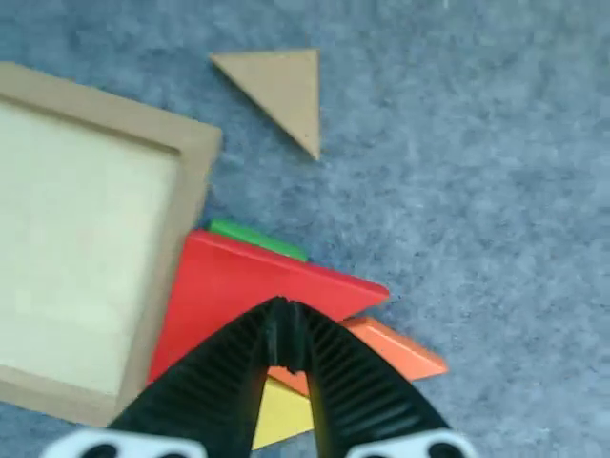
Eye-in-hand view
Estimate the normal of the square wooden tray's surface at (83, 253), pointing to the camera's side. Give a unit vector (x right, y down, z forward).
x=-0.06, y=0.22, z=-0.97
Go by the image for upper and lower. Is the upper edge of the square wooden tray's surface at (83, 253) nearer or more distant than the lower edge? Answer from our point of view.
Nearer
